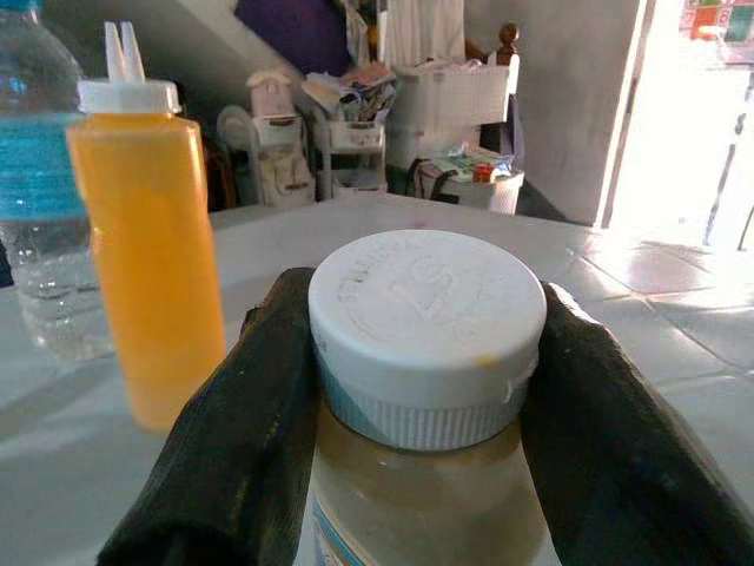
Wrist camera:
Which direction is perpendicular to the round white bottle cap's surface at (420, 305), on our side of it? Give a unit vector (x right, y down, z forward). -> (0.02, -0.85, -0.53)
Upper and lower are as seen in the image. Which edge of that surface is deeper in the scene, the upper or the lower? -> the upper edge
